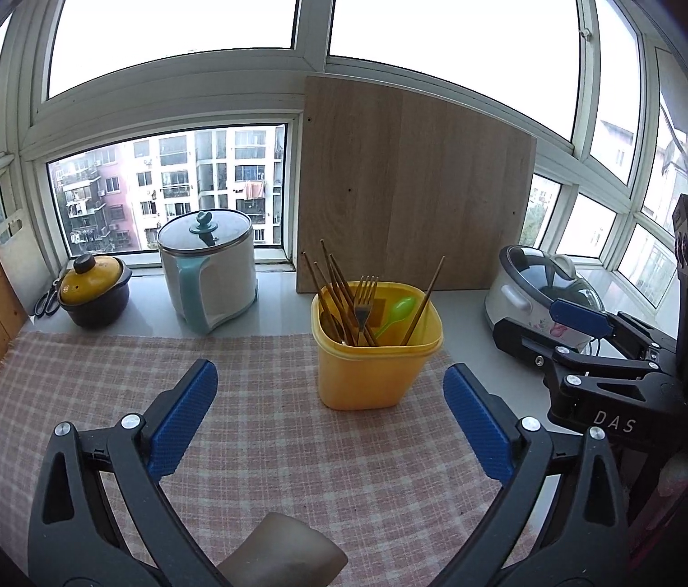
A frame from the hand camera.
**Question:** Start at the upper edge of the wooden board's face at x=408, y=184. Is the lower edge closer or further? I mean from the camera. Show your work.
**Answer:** Normal (right, down, forward): x=0.20, y=0.48, z=-0.85
Result: Further.

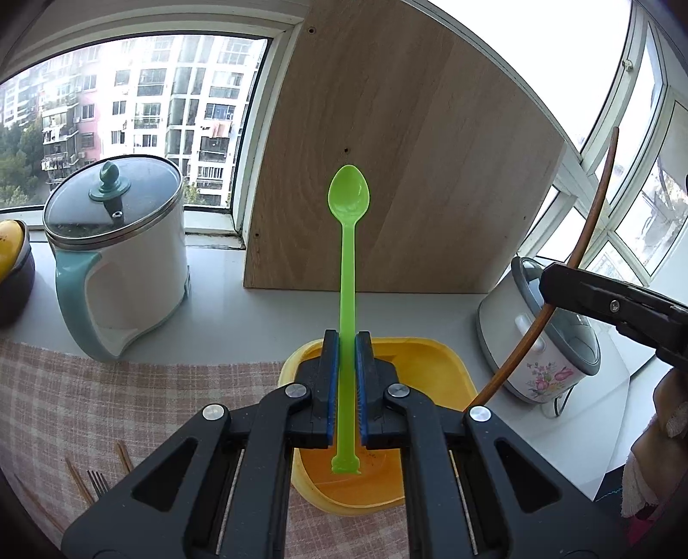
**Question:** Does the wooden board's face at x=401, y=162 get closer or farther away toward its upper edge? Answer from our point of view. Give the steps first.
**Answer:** Normal (right, down, forward): x=0.31, y=0.62, z=-0.72
Result: Closer.

